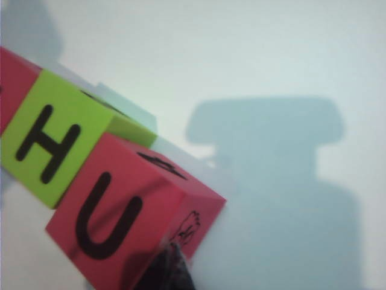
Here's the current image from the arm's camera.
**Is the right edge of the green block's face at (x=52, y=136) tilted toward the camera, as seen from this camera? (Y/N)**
Y

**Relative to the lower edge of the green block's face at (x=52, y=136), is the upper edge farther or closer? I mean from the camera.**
Farther.

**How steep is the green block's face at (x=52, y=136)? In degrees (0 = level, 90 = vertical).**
1°.

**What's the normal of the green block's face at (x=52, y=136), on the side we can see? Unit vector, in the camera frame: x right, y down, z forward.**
(-0.29, -0.18, -0.94)

